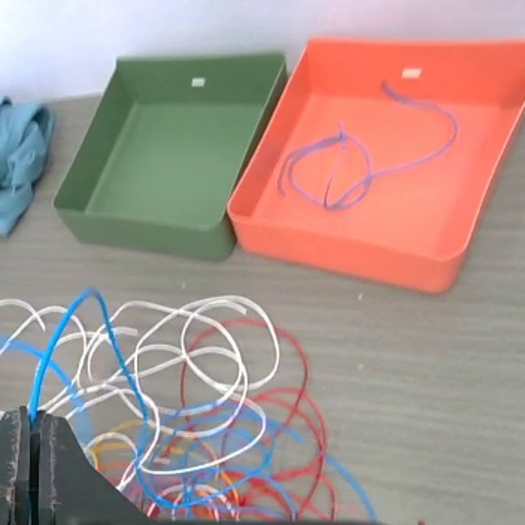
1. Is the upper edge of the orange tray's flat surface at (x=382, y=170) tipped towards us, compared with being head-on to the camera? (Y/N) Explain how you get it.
Normal (right, down, forward): x=-0.13, y=-0.52, z=-0.85
Result: N
